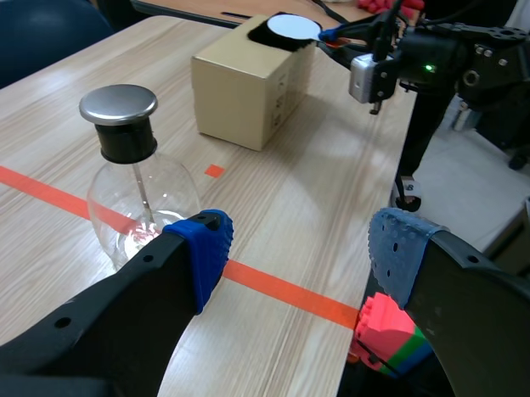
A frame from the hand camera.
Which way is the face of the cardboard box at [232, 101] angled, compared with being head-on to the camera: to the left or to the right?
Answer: To the left
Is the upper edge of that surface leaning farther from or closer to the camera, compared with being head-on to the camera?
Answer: Closer to the camera
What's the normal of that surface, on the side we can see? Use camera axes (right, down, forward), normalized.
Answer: x=-0.41, y=0.64, z=-0.66
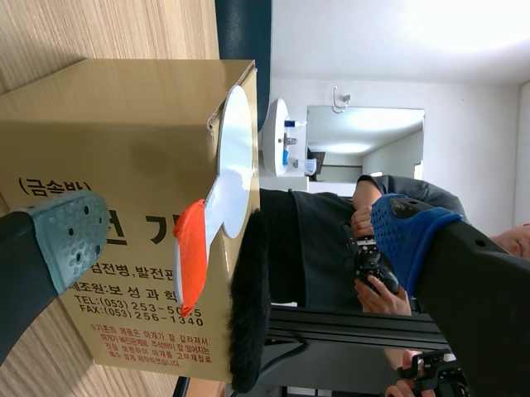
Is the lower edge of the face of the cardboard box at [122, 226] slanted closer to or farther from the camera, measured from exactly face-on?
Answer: Farther from the camera
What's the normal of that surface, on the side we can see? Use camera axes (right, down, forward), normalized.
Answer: x=-0.15, y=0.57, z=-0.81
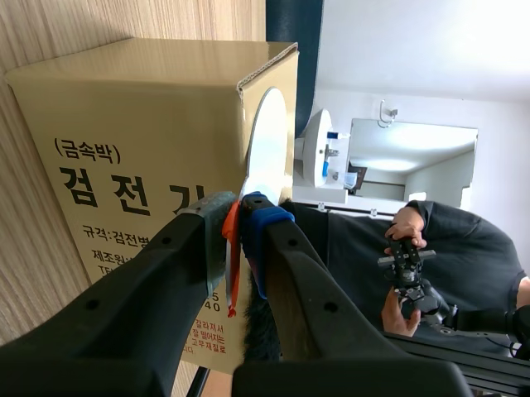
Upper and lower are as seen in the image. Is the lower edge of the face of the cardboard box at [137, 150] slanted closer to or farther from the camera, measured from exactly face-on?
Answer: Farther from the camera
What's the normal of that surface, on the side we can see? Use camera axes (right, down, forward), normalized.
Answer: x=-0.28, y=0.53, z=-0.80
